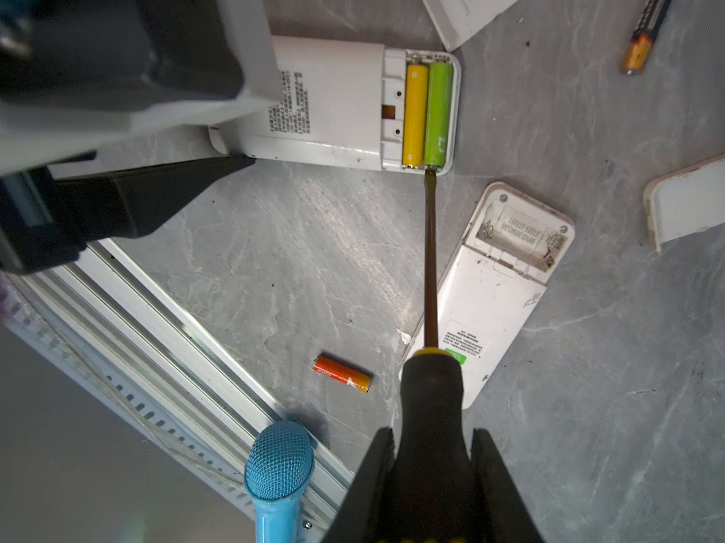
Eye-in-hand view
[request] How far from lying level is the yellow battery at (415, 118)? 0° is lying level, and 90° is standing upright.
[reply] 1 deg.
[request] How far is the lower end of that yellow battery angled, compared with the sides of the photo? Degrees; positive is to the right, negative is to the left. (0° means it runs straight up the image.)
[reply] -4
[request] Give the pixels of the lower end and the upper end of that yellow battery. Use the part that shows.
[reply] (412, 167) and (418, 64)
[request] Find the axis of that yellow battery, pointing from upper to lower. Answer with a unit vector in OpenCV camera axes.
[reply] (-0.01, 0.92, 0.40)
